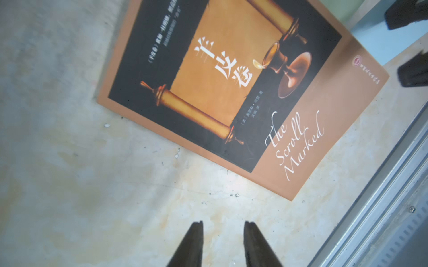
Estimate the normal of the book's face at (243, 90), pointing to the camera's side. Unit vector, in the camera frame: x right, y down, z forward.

x=0.13, y=0.26, z=-0.96

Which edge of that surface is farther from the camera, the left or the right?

Right.

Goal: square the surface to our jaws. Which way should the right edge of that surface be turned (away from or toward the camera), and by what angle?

Turn it 8 degrees toward the camera.

